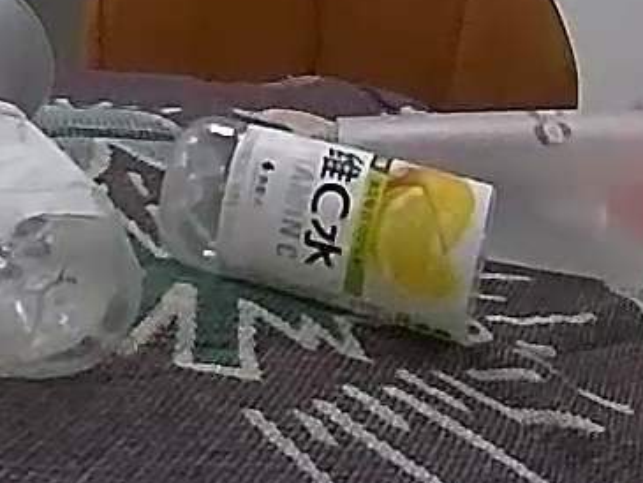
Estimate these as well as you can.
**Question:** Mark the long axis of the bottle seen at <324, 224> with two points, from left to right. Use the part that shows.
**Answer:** <165, 180> and <481, 270>

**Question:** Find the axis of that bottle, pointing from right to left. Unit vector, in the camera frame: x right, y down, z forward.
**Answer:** [-0.96, -0.26, 0.13]

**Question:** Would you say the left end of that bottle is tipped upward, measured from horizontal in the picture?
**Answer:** yes

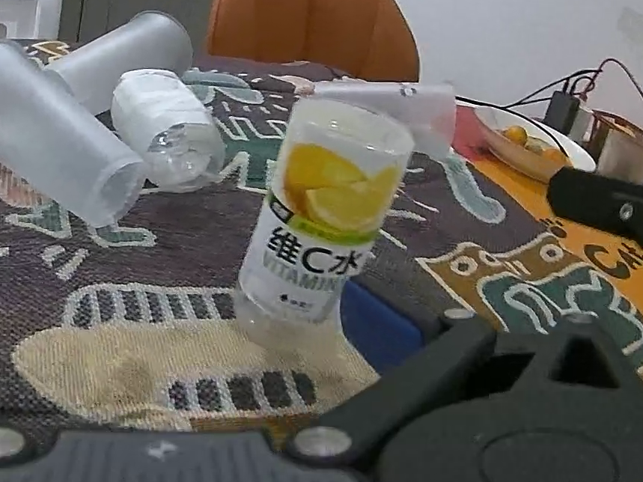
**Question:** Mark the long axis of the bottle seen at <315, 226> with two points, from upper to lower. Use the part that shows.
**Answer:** <364, 106> and <260, 344>

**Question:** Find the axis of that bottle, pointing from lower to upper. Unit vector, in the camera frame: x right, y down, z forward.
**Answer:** [0.37, -0.81, -0.46]

